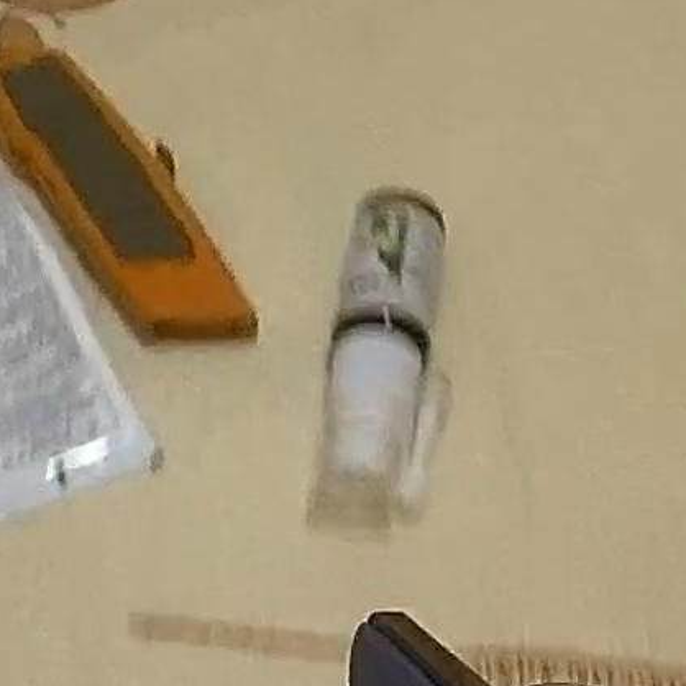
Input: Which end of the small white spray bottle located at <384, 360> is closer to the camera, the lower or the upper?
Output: the lower end
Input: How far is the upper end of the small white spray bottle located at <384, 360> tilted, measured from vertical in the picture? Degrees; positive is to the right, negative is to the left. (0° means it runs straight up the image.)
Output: 6
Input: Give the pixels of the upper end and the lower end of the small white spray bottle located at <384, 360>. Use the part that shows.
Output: <402, 188> and <363, 532>
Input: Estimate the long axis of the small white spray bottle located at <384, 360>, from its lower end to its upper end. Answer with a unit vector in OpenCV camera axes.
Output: [0.11, -0.85, 0.52]
